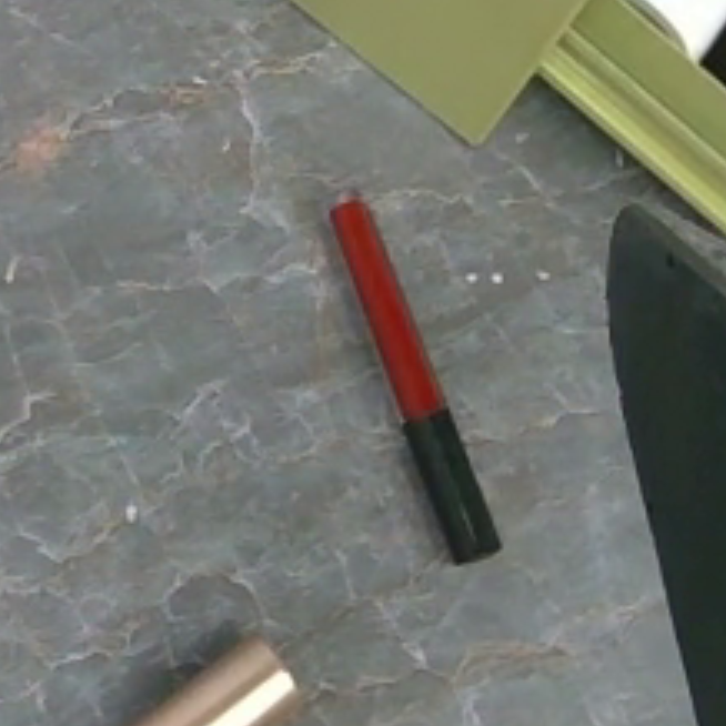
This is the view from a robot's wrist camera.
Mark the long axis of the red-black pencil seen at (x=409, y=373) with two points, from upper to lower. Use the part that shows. (x=344, y=197) and (x=477, y=559)
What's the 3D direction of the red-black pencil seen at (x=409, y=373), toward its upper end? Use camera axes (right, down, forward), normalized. [-0.33, -0.93, 0.17]
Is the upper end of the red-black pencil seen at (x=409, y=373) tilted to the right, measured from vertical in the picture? no
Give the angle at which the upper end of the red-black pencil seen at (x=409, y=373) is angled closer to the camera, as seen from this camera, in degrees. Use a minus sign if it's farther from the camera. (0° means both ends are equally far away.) -9
